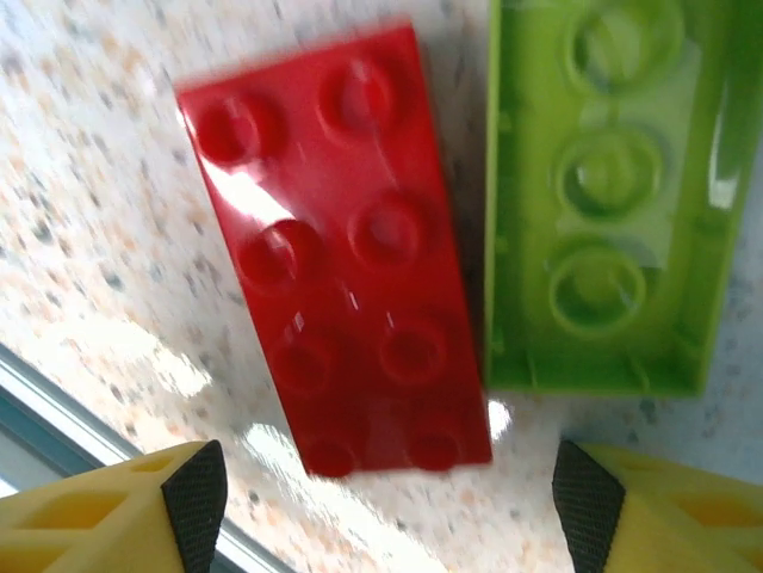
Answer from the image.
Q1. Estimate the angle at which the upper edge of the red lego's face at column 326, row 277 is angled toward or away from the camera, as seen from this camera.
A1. 18° toward the camera.

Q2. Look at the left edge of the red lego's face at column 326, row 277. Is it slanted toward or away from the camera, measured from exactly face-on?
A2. Away from the camera.

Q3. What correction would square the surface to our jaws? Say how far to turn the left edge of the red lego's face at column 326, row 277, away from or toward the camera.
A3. Turn it 7° toward the camera.

